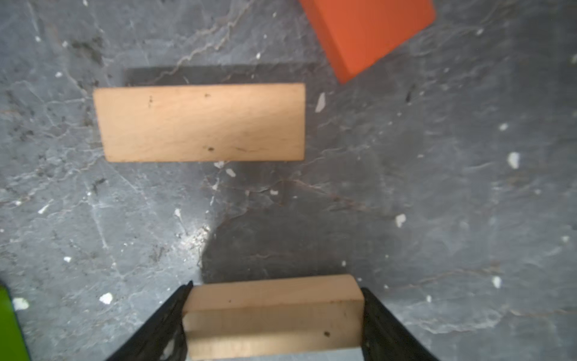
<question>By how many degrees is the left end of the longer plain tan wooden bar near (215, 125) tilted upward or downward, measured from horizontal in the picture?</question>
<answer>2 deg down</answer>
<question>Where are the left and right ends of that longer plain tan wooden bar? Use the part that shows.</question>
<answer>(98, 128) and (305, 122)</answer>
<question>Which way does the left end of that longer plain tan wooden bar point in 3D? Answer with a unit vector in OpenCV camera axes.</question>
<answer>[-1.00, 0.02, -0.02]</answer>
